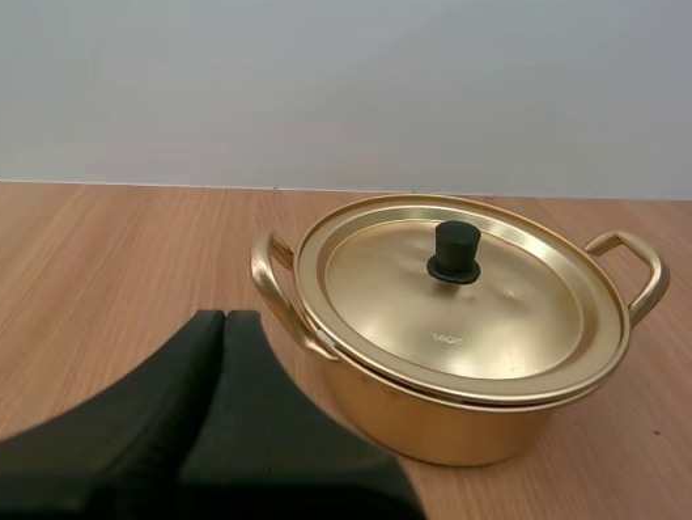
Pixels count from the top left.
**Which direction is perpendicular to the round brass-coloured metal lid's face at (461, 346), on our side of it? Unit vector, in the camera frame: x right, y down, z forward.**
[0.10, -0.80, -0.59]

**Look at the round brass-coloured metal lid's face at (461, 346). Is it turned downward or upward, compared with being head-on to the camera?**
up

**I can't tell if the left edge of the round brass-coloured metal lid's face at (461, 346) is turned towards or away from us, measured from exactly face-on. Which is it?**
towards

